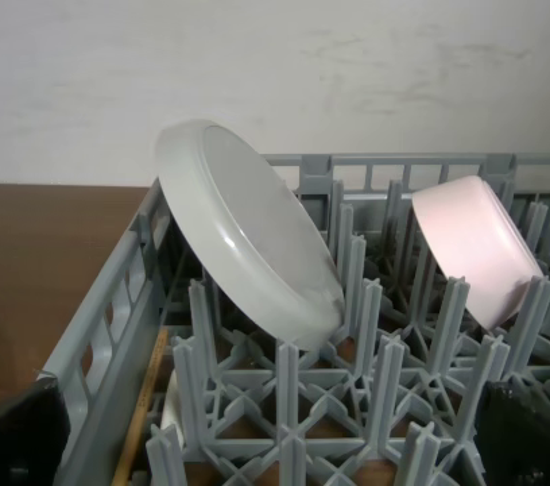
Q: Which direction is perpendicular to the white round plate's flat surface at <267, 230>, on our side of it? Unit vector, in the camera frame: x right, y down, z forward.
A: x=0.79, y=-0.53, z=-0.31
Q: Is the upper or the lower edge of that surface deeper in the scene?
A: upper
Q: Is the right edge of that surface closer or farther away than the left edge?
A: farther away
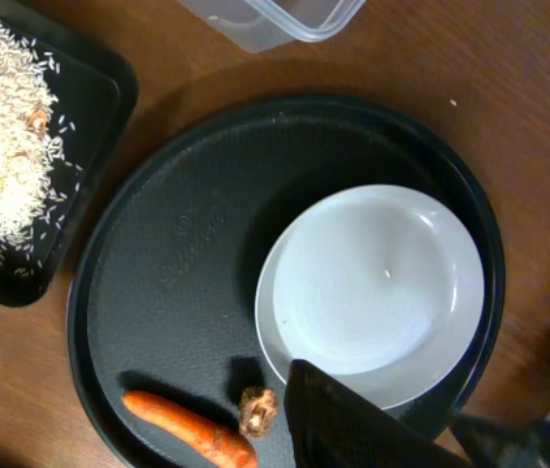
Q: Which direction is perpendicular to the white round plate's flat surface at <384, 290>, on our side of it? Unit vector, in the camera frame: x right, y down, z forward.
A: x=0.40, y=0.22, z=-0.89
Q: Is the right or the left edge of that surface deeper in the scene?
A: right
